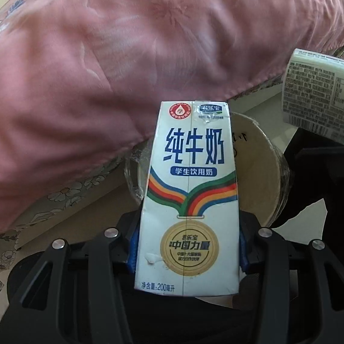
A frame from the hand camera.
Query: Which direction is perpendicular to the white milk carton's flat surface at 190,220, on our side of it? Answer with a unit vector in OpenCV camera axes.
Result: x=-0.10, y=-0.48, z=-0.87
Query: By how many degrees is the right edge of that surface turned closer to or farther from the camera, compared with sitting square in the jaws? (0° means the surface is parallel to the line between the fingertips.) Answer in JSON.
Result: {"direction": "closer", "degrees": 2}
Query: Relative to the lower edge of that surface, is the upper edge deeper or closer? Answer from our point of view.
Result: deeper
